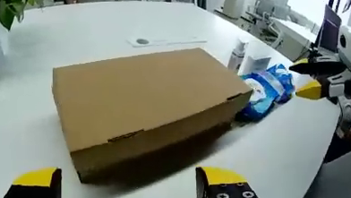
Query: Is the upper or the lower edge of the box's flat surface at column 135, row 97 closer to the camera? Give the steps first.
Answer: Normal (right, down, forward): x=0.22, y=-0.74, z=-0.64
Result: Lower.
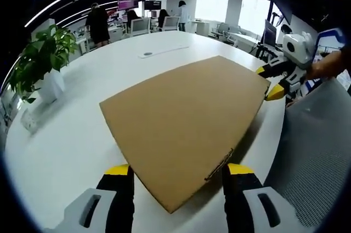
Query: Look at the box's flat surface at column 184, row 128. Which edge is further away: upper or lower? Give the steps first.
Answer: Normal (right, down, forward): x=0.03, y=-0.64, z=-0.77
Result: Upper.
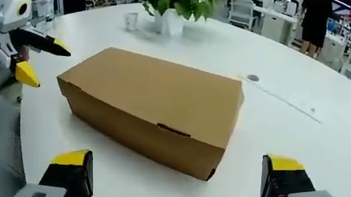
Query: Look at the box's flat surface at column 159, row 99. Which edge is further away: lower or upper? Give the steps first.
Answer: Normal (right, down, forward): x=0.06, y=-0.78, z=-0.62
Result: Upper.
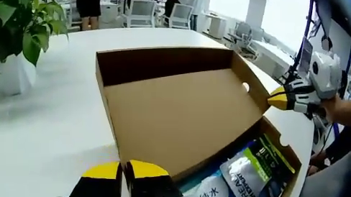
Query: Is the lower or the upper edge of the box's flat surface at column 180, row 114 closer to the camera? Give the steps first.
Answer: Normal (right, down, forward): x=0.38, y=-0.55, z=-0.74
Result: Lower.
